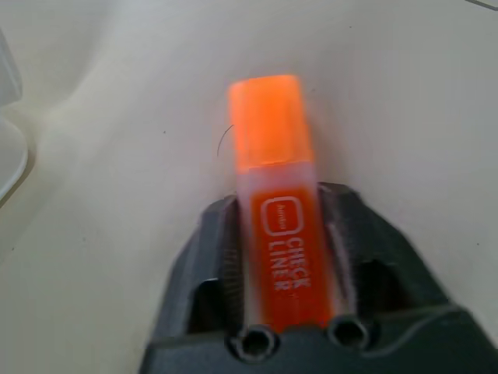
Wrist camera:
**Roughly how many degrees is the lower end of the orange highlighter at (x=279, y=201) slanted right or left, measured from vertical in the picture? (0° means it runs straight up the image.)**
7 deg right.

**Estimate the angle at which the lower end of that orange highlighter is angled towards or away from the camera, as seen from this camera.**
12 deg towards the camera.

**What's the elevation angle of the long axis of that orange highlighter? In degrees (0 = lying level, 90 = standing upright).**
3 deg.

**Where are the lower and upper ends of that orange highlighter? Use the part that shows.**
(x=295, y=330) and (x=264, y=76)

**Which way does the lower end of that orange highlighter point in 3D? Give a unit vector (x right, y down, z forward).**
[0.10, 0.97, -0.23]

